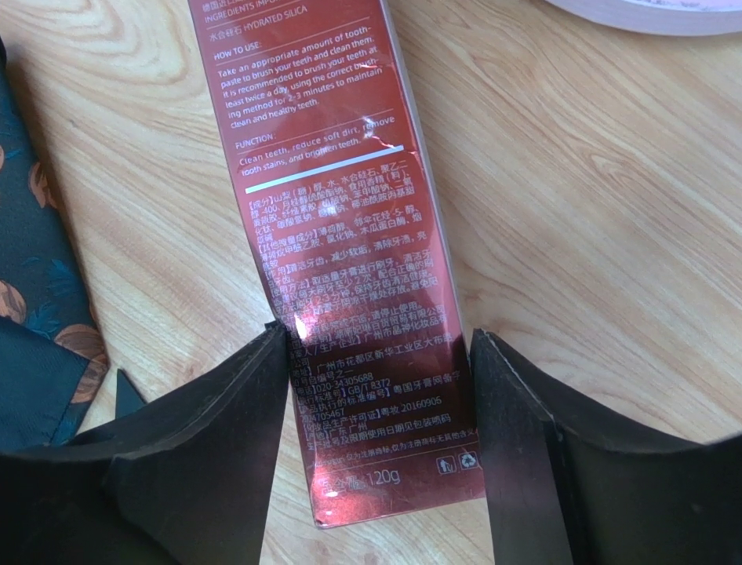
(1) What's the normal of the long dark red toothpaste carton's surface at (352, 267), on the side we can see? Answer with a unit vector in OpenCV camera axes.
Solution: (-0.13, 0.01, -0.99)
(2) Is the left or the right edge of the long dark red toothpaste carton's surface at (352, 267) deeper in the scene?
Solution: Left.
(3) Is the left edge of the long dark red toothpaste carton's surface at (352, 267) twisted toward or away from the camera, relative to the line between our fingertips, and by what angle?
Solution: Away by 6°.
